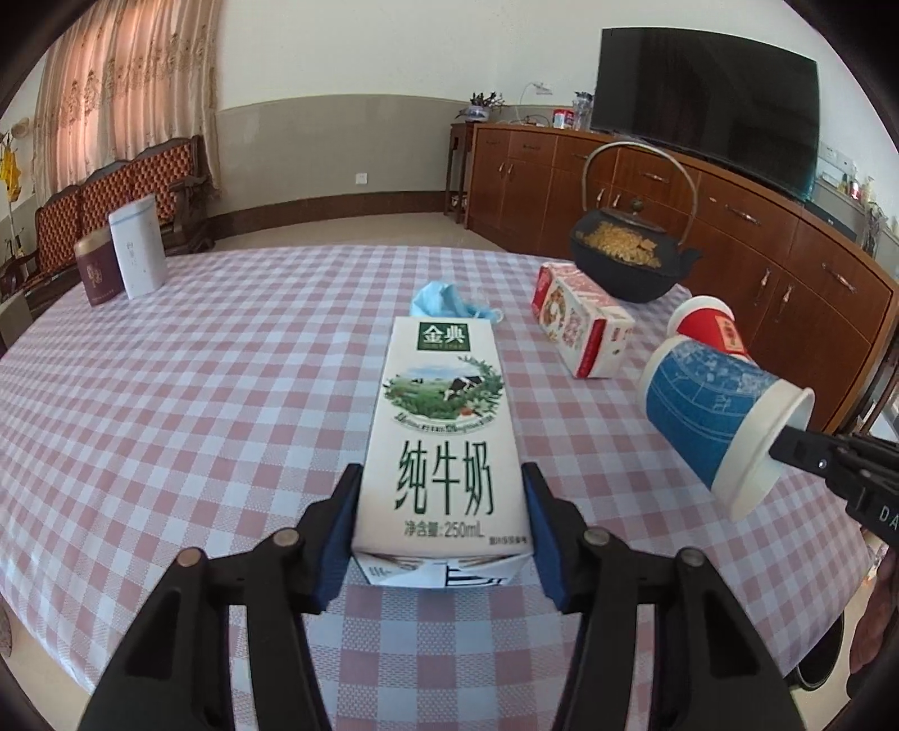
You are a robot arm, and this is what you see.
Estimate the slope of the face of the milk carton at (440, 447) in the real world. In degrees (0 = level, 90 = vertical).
1 deg

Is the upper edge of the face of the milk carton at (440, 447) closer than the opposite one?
no

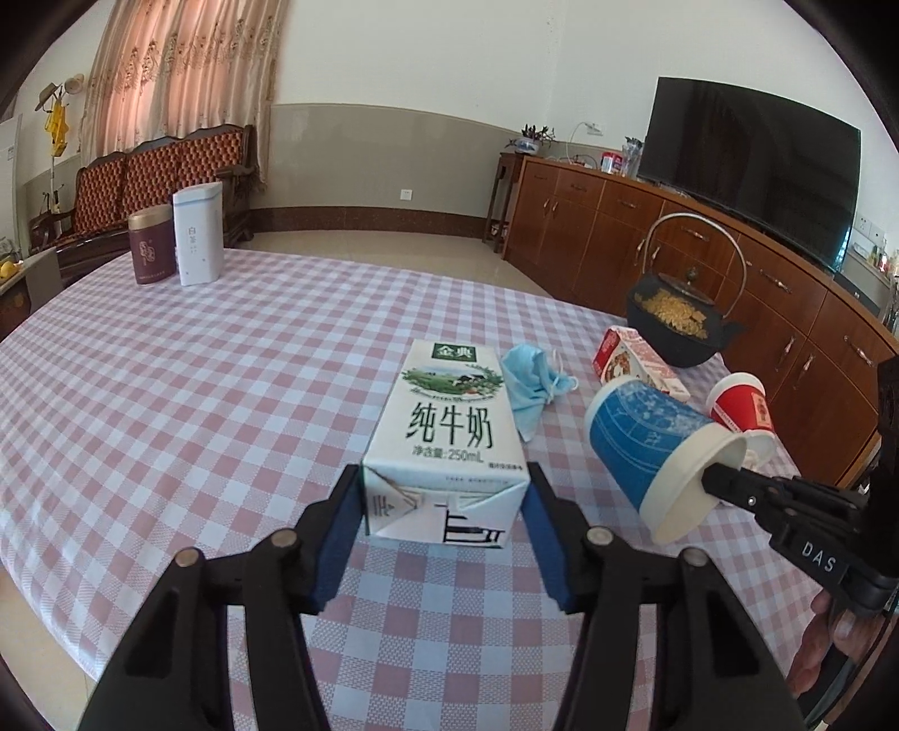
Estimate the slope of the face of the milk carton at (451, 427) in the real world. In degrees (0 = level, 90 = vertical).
5 deg

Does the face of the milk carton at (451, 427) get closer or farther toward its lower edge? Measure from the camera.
closer

